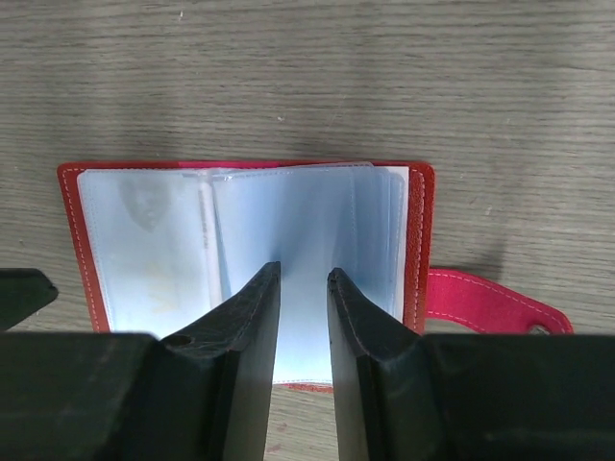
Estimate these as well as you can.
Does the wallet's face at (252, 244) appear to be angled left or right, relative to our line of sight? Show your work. Normal (right, down, forward): [-0.20, 0.27, -0.94]
Result: left
